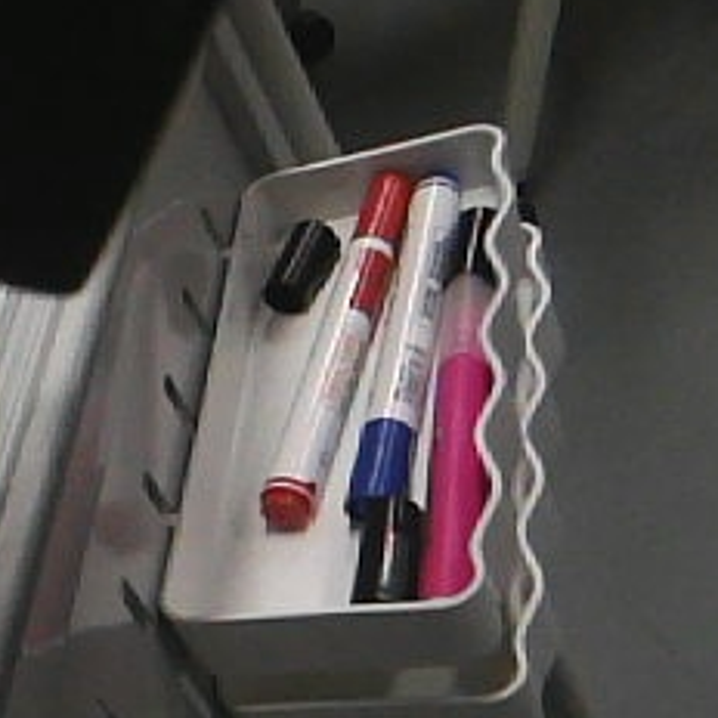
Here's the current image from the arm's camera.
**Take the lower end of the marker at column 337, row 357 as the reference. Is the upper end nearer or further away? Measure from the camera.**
Further away

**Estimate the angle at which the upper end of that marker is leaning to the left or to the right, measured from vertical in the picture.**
18 degrees right

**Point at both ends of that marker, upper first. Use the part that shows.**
column 399, row 173 and column 278, row 533

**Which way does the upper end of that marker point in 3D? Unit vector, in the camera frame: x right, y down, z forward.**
[0.20, -0.70, 0.69]

